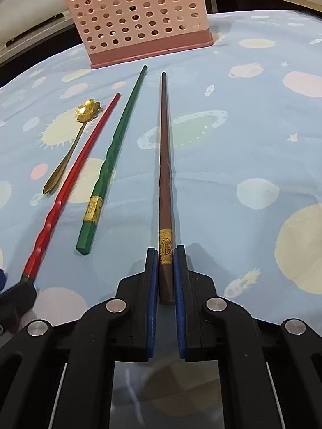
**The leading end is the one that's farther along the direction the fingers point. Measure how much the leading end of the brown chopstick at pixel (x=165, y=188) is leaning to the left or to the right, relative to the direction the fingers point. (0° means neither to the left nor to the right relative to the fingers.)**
To the left by 1°

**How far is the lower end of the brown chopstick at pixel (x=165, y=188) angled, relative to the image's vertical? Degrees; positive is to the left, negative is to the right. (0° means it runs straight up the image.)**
-1

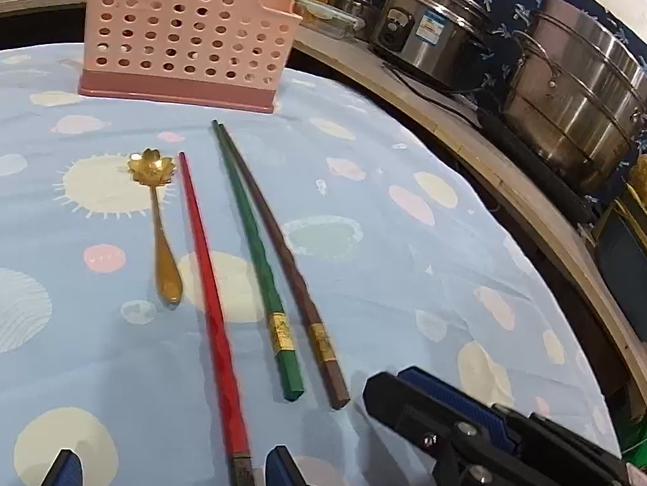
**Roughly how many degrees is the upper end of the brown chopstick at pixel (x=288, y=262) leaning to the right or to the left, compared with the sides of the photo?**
To the left by 24°

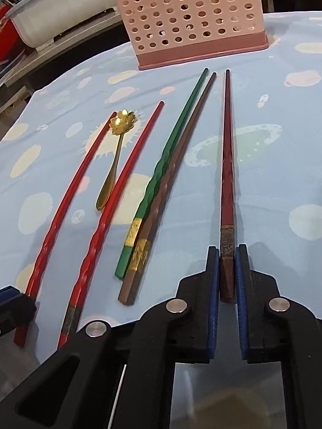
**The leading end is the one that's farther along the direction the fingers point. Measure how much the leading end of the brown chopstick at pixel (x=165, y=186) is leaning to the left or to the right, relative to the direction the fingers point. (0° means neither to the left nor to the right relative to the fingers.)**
To the right by 12°

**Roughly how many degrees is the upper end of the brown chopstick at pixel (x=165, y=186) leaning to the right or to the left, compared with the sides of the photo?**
To the right by 21°

